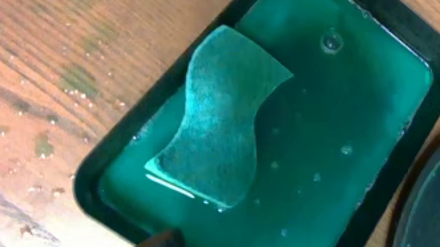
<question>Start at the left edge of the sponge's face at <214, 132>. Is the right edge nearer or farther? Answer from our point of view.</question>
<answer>farther</answer>
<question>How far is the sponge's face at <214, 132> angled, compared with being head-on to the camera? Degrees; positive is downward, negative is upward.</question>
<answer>-5</answer>
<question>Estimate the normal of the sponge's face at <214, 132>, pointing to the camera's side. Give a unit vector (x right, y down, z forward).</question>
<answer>x=0.21, y=-0.11, z=-0.97</answer>
